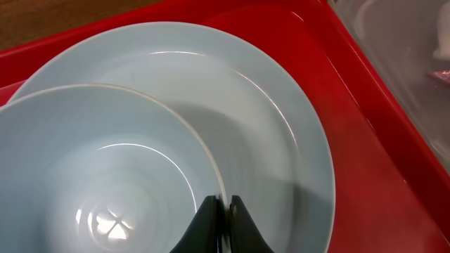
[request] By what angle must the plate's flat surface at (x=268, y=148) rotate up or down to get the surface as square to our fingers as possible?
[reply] turn it down by 41 deg
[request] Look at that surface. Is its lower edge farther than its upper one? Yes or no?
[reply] no
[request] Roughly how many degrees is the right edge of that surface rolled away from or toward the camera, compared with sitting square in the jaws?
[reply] away from the camera by 1 deg
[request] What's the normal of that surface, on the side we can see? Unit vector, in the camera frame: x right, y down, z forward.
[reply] [0.02, -0.26, -0.96]
